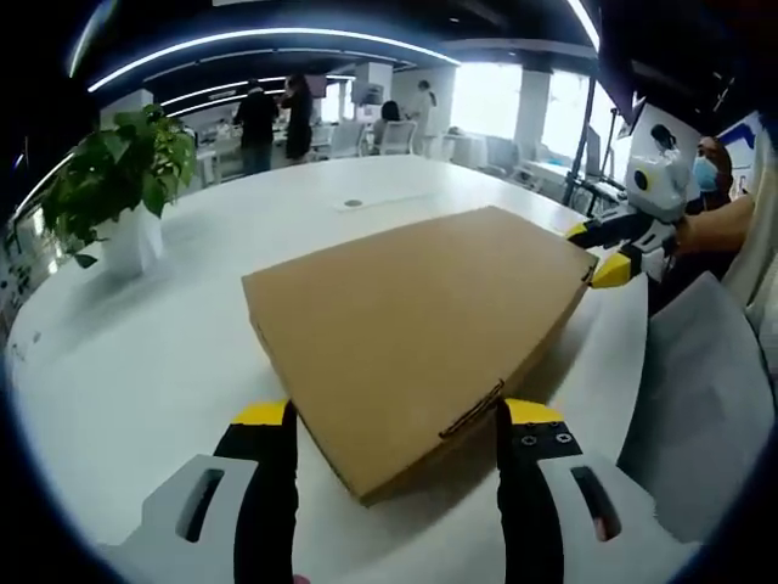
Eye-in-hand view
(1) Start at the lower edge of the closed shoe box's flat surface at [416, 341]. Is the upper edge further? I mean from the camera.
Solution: yes
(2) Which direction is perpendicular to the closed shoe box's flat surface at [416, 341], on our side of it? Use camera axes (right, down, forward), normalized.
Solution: (0.03, -0.79, -0.61)
